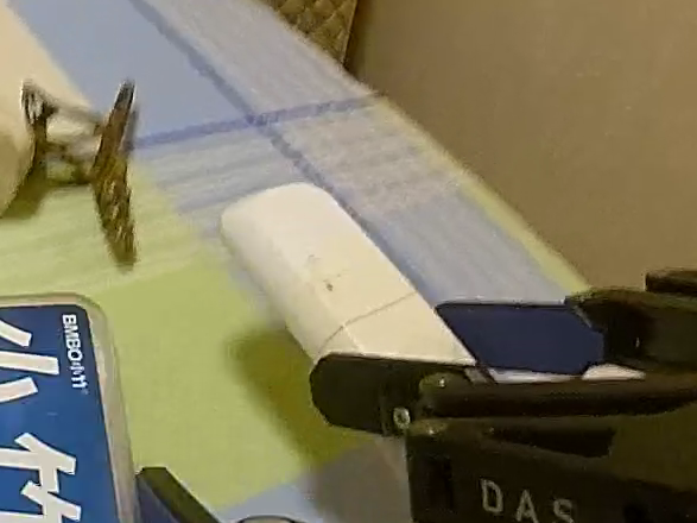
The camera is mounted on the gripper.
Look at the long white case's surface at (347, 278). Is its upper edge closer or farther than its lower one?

farther

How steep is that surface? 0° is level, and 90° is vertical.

4 degrees

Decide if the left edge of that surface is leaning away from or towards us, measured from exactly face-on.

towards us

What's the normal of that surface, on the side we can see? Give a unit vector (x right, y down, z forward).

[0.33, -0.67, -0.66]

